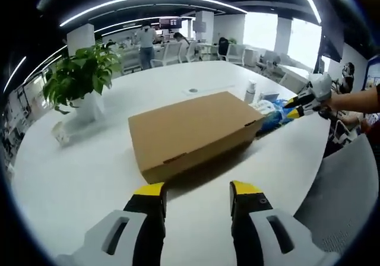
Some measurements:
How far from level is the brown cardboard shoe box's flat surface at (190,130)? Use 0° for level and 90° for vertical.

1 degree.

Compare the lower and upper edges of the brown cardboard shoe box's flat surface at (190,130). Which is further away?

Upper.

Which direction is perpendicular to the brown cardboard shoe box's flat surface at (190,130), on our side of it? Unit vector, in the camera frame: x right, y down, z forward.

x=-0.01, y=-0.71, z=-0.70

